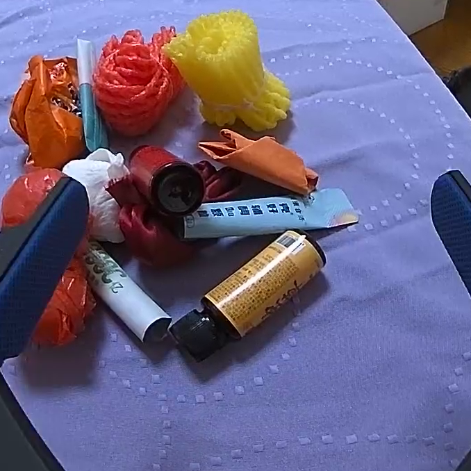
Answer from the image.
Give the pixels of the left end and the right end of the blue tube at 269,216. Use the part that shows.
181,223 and 357,205
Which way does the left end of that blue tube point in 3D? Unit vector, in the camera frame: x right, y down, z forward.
[-0.91, 0.10, -0.39]
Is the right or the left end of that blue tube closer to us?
The left end.
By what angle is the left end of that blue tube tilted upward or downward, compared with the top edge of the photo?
6 degrees downward.
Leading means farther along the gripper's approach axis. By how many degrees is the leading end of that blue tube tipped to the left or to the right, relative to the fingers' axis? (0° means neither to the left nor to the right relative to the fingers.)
66 degrees to the right.
